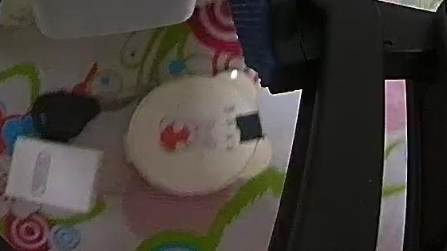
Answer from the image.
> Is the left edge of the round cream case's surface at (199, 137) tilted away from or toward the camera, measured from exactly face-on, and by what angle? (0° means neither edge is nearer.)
3° toward the camera
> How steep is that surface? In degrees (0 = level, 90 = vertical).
1°
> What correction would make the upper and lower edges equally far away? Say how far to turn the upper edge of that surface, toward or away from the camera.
Turn it 1° away from the camera
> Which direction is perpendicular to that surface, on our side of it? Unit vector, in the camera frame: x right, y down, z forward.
x=0.10, y=0.00, z=-1.00
